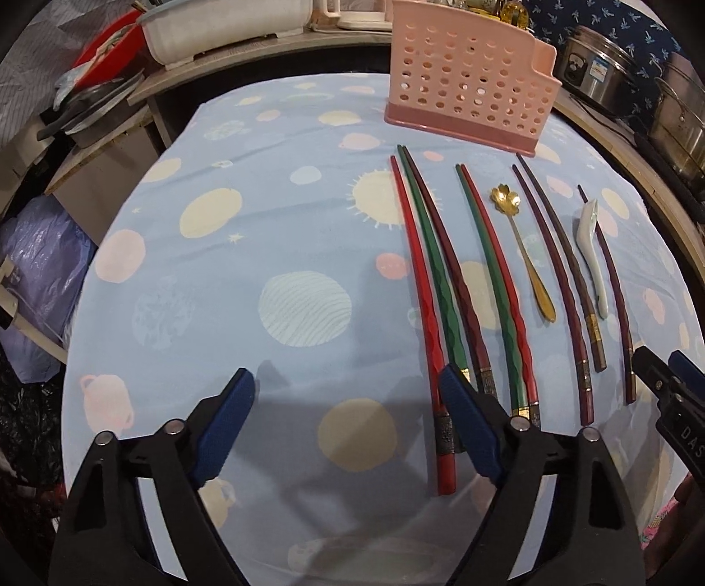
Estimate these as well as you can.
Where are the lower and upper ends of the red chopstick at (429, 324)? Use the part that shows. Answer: (446, 494) and (392, 156)
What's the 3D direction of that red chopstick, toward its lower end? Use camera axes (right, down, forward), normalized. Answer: [0.03, 0.86, -0.50]
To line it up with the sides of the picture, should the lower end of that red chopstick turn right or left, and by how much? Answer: turn it 9 degrees left
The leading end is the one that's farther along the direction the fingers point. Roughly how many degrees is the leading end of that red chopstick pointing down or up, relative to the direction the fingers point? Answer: 44 degrees up
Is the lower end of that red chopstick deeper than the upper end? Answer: no
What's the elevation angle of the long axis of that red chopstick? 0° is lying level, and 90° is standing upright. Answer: 0 degrees
